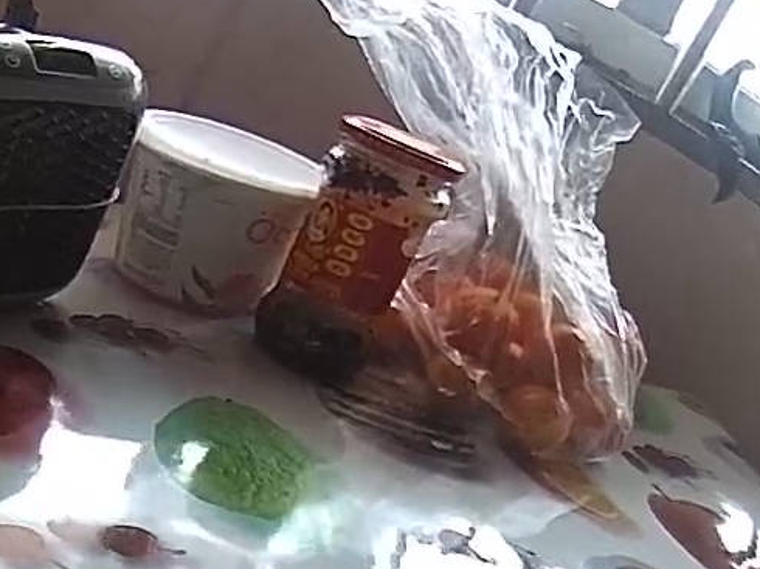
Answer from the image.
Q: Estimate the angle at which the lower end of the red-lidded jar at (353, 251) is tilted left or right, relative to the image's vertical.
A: 26 degrees left.
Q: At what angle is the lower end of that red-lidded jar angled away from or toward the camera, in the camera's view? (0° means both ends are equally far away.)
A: 15 degrees away from the camera.
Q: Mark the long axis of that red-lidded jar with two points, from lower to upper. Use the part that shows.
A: (295, 371) and (412, 133)
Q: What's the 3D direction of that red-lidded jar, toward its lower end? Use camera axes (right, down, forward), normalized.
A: x=-0.43, y=0.86, z=0.28
